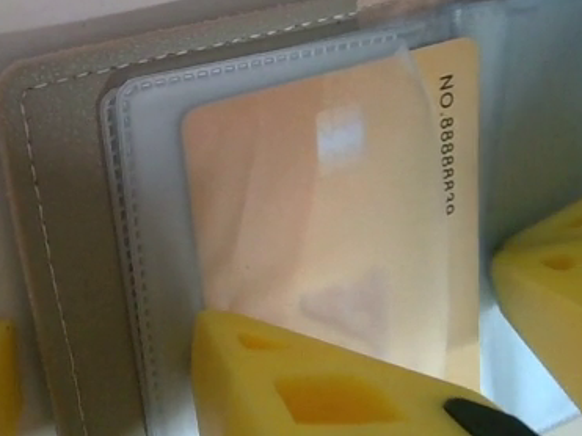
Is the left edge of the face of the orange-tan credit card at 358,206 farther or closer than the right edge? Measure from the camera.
closer

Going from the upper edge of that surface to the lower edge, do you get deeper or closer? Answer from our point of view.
deeper

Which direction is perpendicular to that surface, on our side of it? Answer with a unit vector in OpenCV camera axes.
(0.59, 0.32, -0.74)

